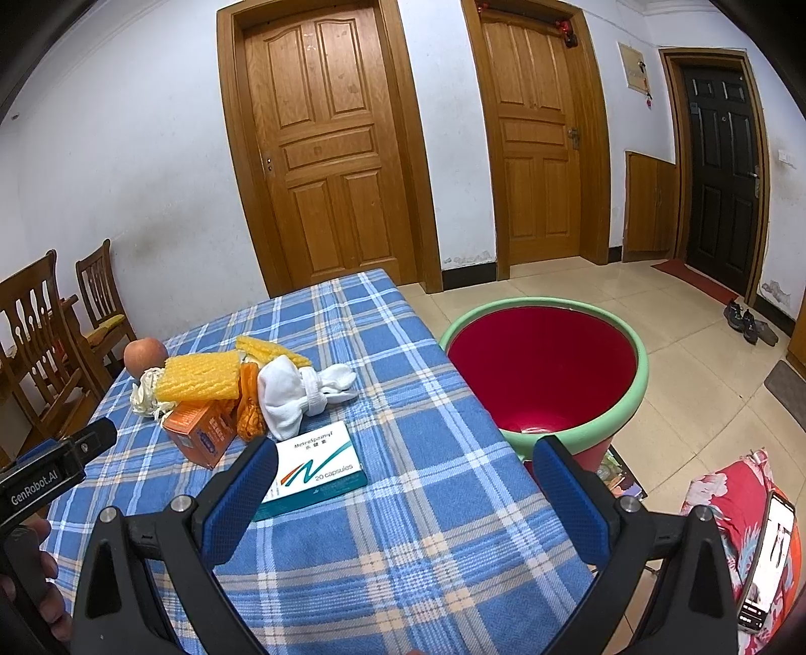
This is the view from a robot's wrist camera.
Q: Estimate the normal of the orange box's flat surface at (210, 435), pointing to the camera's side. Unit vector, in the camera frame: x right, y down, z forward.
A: x=0.97, y=0.00, z=-0.26
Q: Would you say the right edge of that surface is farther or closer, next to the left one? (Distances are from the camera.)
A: Farther.
